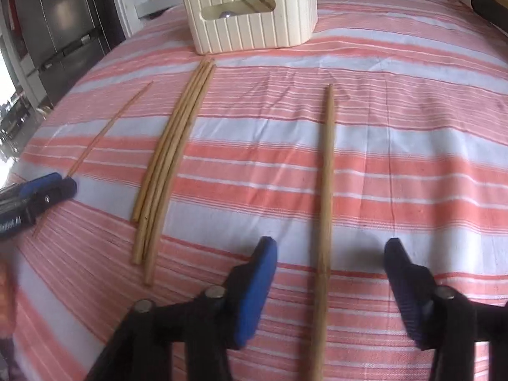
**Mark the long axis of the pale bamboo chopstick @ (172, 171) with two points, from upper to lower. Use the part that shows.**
(216, 64) and (147, 284)

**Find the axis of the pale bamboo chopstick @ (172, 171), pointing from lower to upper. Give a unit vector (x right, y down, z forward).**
[0.07, -0.83, 0.56]

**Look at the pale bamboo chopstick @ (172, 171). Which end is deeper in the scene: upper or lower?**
Upper.

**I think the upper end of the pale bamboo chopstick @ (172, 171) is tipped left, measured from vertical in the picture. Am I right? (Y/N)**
N

